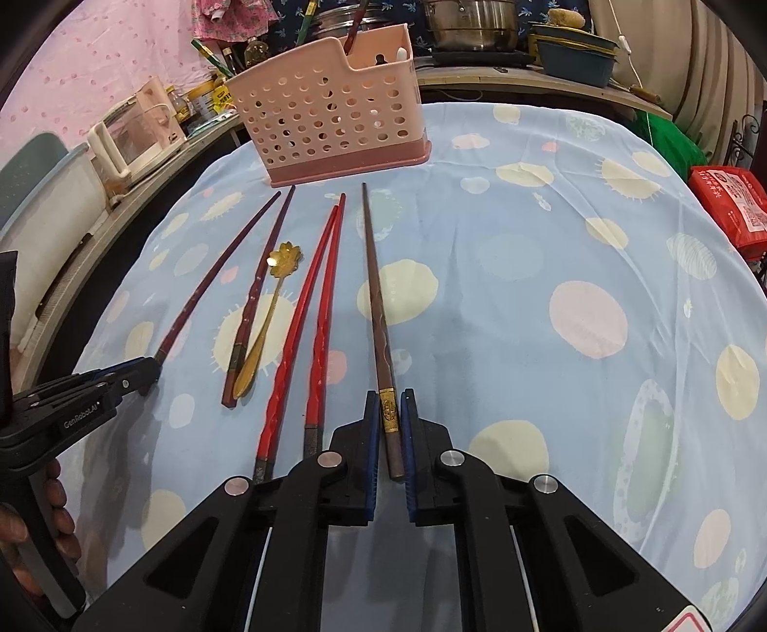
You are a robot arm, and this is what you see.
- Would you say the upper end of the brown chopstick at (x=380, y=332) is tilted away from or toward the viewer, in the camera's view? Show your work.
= Ends: upper (x=363, y=183); lower (x=399, y=481)
Axis, lower to upper (right, down, forward): x=-0.10, y=-0.75, z=0.65
Result: Away.
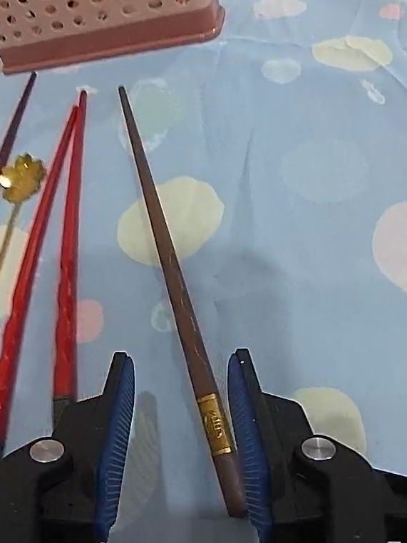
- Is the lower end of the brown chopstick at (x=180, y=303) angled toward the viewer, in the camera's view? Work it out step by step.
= Ends: lower (x=242, y=518); upper (x=120, y=86)
Axis, upper to lower (right, down, forward): x=0.26, y=0.76, z=-0.59
Result: Yes.
